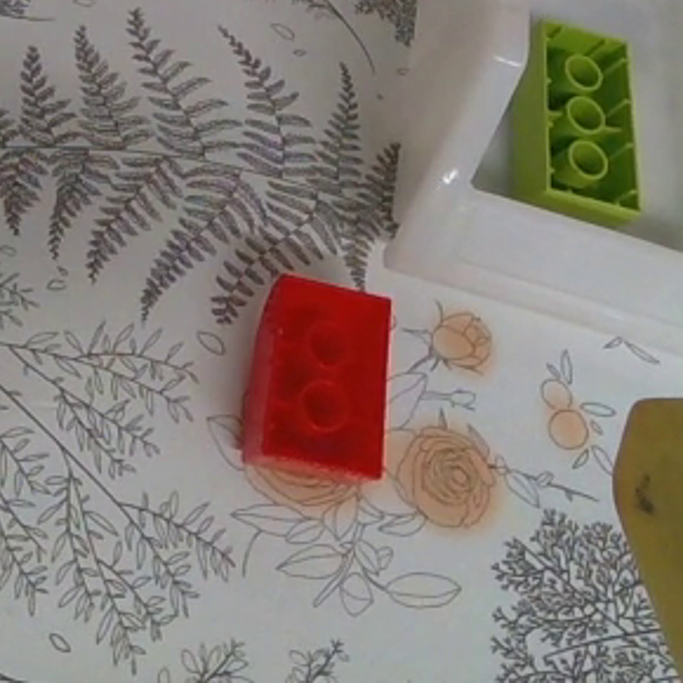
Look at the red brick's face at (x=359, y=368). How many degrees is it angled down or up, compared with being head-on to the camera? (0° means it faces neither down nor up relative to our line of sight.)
Up by 10°

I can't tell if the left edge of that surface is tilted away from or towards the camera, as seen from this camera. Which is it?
Towards the camera

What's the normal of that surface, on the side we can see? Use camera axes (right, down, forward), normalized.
(0.25, -0.19, -0.95)

